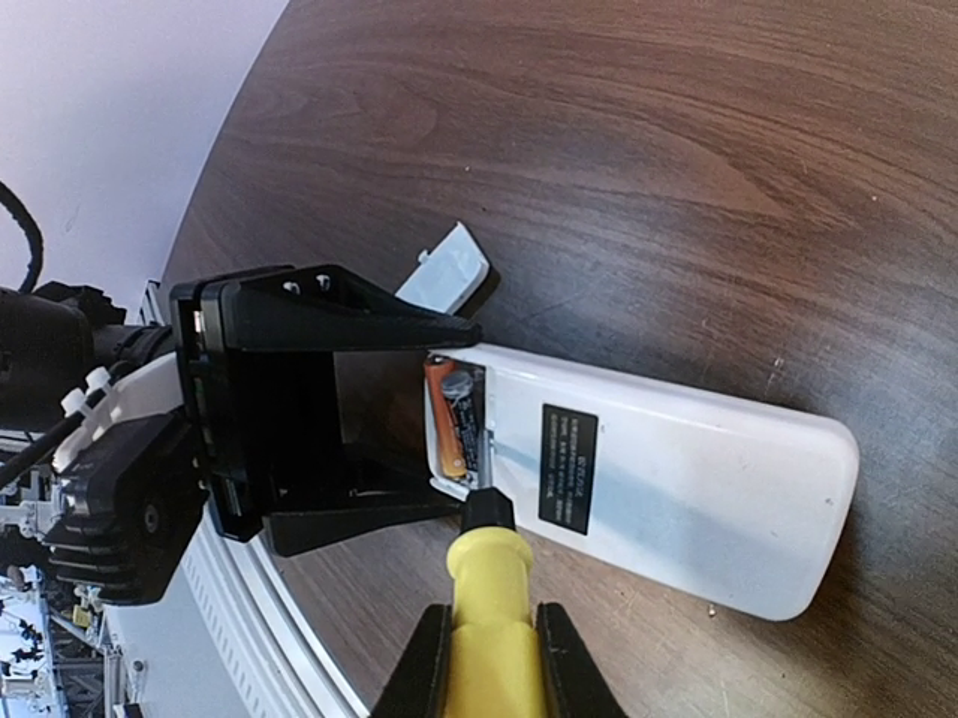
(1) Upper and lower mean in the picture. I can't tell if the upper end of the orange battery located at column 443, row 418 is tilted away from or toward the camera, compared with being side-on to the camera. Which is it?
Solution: toward the camera
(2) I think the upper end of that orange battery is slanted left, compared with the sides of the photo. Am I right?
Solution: yes
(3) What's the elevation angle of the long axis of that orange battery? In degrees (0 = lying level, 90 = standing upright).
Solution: 25°
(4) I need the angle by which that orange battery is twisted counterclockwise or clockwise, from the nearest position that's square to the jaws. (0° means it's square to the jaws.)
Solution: counterclockwise by 8°
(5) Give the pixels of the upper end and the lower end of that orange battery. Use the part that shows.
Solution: column 431, row 356 and column 455, row 479
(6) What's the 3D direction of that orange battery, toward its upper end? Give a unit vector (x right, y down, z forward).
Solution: (-0.17, -0.96, -0.21)
